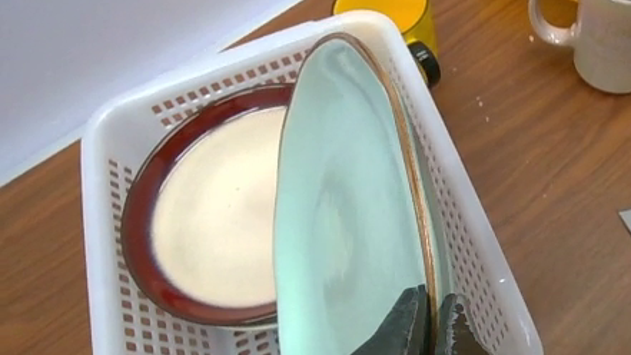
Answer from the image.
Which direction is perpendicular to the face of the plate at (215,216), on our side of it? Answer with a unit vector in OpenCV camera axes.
x=-0.33, y=-0.50, z=-0.80
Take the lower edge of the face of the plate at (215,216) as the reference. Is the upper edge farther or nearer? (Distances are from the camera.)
Farther
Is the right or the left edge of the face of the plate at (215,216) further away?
Left
